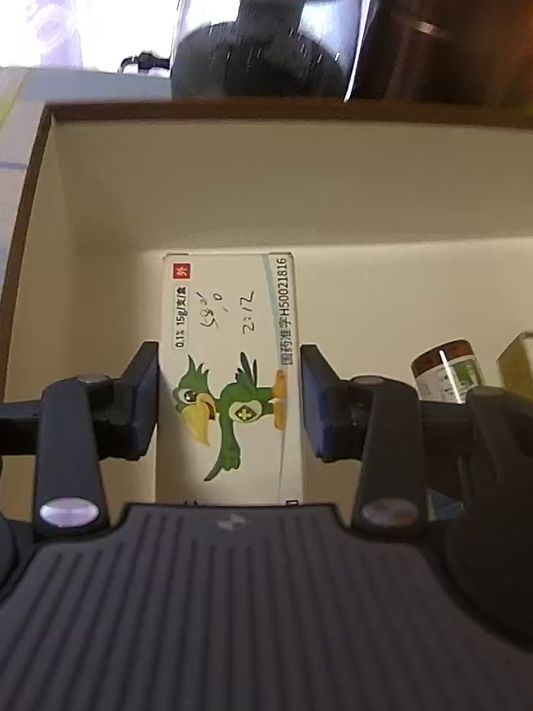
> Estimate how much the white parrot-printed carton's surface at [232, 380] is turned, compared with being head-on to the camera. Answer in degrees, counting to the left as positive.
-1
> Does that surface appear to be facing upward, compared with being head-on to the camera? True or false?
True
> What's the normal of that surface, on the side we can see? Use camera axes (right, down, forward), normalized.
(0.08, -0.32, -0.94)
